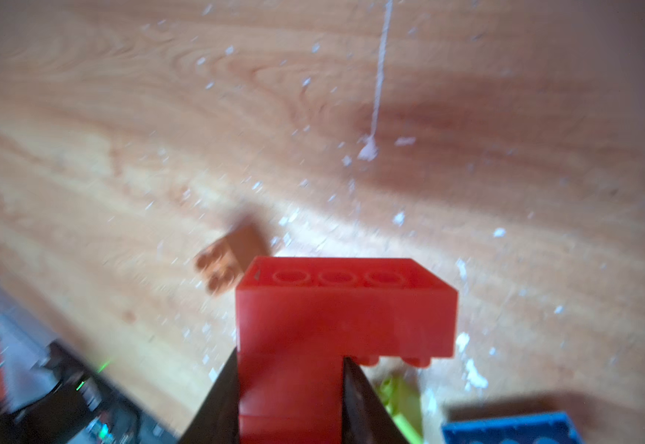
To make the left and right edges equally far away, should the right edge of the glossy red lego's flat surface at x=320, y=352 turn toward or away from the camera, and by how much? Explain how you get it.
Normal (right, down, forward): x=0.02, y=0.08, z=-1.00
Result: 0 deg

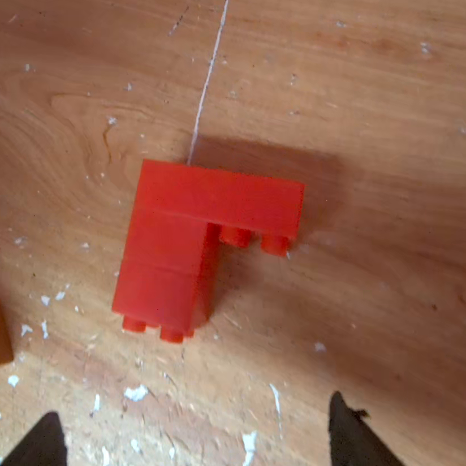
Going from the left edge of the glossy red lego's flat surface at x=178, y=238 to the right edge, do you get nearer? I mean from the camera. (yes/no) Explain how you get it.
Normal (right, down, forward): x=-0.16, y=-0.13, z=-0.98
Result: yes

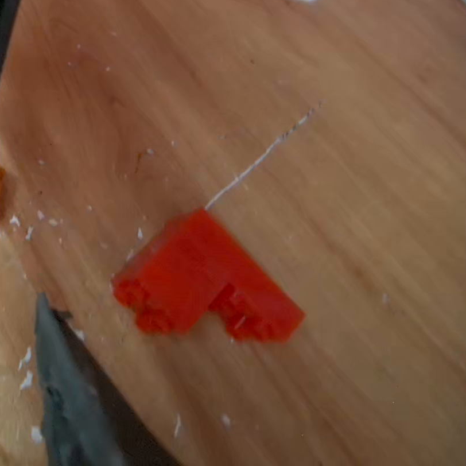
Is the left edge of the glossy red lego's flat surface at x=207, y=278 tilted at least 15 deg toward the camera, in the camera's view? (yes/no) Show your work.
Normal (right, down, forward): x=0.58, y=-0.26, z=-0.77
Result: yes

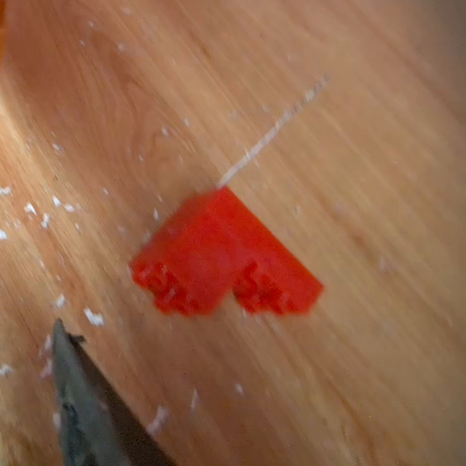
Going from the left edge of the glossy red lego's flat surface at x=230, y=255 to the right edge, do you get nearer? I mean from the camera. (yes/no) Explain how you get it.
Normal (right, down, forward): x=0.65, y=-0.20, z=-0.73
Result: no

